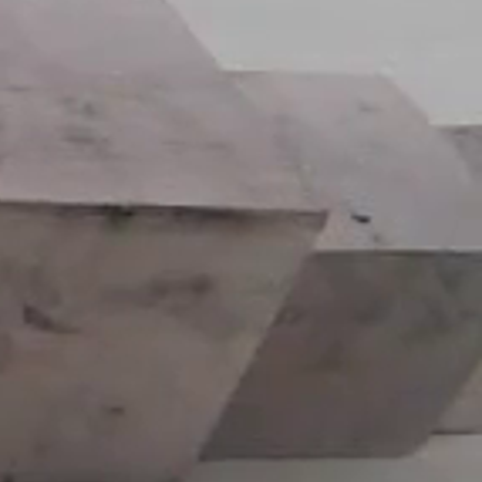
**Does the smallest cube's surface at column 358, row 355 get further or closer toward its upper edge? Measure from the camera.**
closer

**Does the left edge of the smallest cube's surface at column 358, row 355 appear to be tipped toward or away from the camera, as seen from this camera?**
toward

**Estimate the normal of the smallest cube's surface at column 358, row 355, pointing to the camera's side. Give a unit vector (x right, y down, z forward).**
[0.37, 0.68, -0.63]

